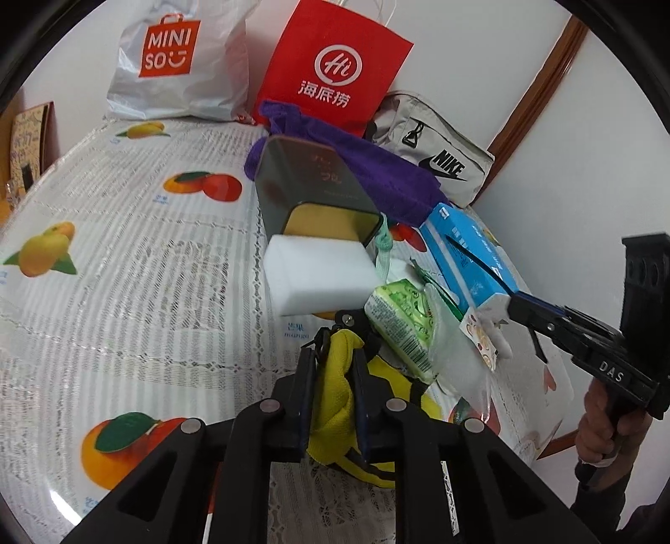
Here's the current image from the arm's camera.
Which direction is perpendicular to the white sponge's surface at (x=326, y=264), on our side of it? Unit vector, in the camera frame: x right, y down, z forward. (0.46, -0.53, -0.71)
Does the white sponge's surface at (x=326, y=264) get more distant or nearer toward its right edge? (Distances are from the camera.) more distant
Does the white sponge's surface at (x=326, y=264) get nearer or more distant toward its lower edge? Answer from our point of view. nearer
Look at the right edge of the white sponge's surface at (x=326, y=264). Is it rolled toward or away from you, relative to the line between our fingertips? away
